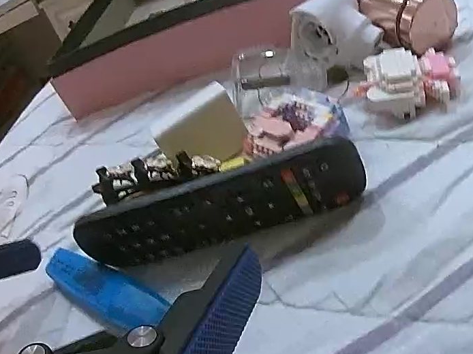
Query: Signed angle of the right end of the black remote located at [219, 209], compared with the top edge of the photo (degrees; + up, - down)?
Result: 17
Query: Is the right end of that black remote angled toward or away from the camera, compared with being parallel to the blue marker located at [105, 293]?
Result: away
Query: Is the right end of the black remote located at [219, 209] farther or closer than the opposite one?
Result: closer
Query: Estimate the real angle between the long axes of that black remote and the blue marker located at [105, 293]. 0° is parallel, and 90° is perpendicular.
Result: 29 degrees
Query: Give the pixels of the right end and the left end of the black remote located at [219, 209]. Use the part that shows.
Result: [363, 165] and [78, 250]
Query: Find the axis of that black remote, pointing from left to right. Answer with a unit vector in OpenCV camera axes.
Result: (0.92, -0.29, -0.28)
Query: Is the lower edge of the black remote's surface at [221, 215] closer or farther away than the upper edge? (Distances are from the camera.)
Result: farther away
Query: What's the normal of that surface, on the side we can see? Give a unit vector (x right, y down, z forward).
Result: (-0.06, 0.59, -0.80)
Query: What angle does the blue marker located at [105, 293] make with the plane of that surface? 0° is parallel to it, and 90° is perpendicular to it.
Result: 28 degrees
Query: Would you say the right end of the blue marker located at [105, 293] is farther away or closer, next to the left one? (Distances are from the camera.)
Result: closer
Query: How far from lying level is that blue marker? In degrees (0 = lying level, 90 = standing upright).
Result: 1 degree
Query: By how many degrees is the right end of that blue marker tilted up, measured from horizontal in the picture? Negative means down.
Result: -27
